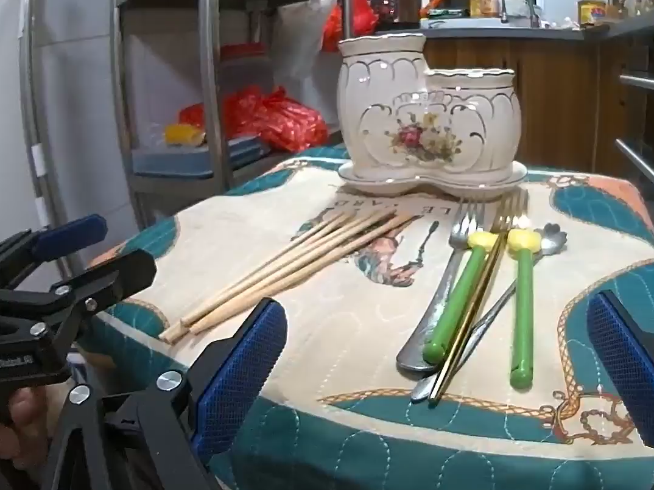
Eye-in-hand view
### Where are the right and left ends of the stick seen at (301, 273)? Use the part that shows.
(413, 214) and (190, 331)

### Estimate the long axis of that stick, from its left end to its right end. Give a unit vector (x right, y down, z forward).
(0.76, -0.37, 0.53)

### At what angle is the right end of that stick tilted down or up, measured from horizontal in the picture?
Up by 28°

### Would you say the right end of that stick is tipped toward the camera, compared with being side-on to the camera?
Nope

